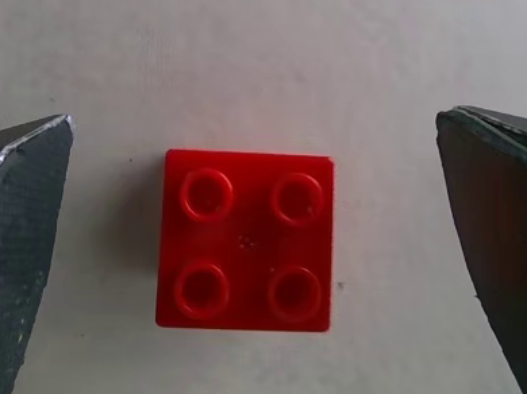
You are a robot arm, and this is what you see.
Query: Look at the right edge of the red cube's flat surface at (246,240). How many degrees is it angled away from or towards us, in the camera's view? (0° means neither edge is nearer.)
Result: Away from us by 4°
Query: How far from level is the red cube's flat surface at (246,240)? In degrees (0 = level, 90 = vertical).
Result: 3°
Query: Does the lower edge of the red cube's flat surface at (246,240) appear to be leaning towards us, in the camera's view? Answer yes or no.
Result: No
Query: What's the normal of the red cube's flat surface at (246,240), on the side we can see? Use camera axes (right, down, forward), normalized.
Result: (0.10, 0.07, -0.99)
